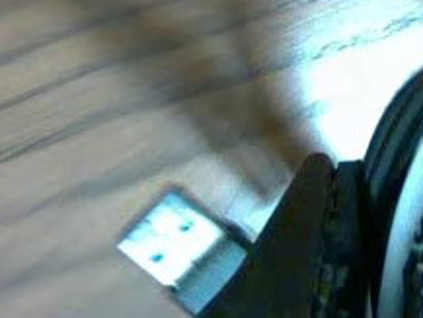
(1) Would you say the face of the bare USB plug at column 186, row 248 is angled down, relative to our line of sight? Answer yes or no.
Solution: Yes.
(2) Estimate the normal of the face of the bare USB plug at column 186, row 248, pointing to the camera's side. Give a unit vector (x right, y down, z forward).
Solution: x=0.02, y=0.47, z=-0.88
